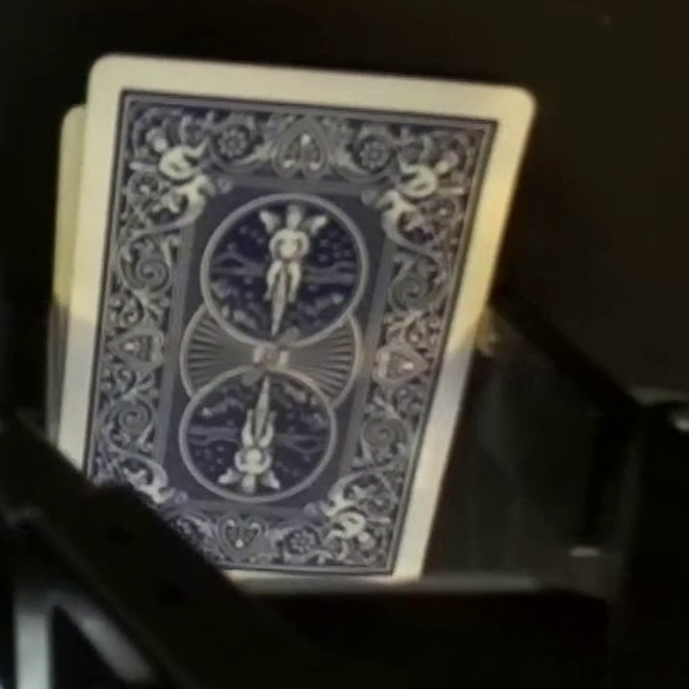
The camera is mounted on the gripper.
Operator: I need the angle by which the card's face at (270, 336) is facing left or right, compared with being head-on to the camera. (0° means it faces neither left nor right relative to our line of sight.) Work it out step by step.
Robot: Normal (right, down, forward): (0.28, 0.43, -0.86)
Result: 14° right
